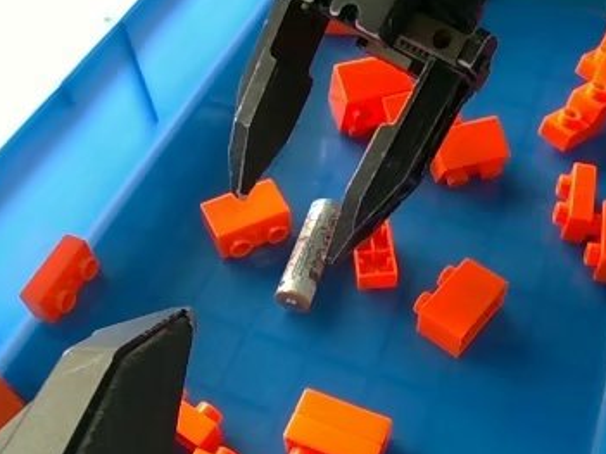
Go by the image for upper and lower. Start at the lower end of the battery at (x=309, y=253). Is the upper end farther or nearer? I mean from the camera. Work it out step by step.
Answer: Ends: upper (x=329, y=198); lower (x=290, y=307)
Axis, lower to upper (right, down, forward): (0.29, -0.76, 0.58)
Result: Farther.
